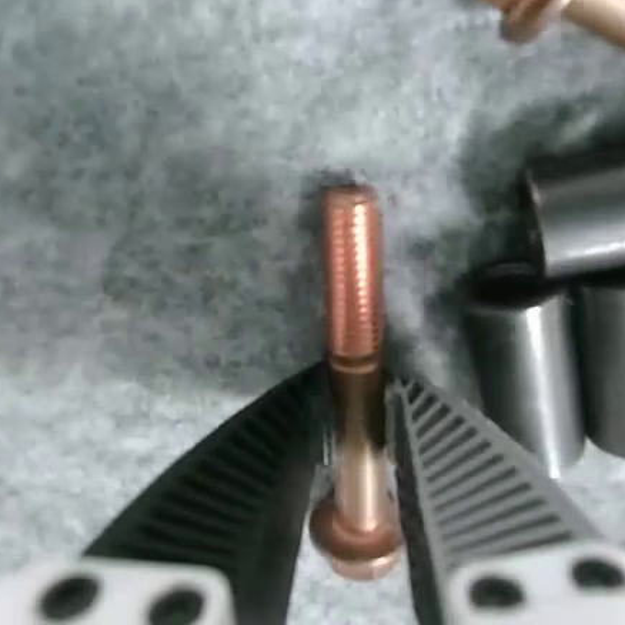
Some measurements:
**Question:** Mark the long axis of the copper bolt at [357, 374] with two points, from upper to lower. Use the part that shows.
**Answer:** [354, 187] and [360, 579]

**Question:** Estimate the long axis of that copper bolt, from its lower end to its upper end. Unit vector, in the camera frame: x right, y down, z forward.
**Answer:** (-0.05, -0.88, -0.47)

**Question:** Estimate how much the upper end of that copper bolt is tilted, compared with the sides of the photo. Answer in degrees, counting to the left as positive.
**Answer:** 1

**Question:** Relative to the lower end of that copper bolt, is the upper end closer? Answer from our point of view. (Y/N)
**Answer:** Y

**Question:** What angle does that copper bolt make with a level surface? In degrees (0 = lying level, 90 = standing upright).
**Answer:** 4 degrees.

